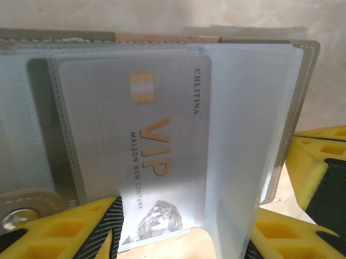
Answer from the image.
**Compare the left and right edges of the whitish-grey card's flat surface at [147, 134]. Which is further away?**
The right edge.

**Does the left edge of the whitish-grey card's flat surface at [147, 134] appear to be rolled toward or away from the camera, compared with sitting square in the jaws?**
Toward.

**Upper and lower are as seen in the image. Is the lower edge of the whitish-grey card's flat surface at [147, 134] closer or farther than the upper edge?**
Farther.

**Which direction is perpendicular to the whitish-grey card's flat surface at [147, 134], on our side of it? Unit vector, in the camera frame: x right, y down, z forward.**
(0.32, 0.31, -0.89)

